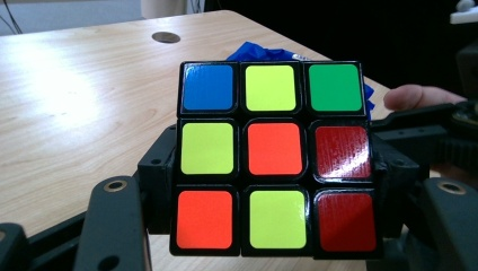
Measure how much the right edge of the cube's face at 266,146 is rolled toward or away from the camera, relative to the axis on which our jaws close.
2 degrees toward the camera

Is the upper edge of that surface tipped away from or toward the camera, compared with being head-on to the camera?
away from the camera

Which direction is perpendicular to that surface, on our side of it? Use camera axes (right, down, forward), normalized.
(-0.04, -0.19, -0.98)

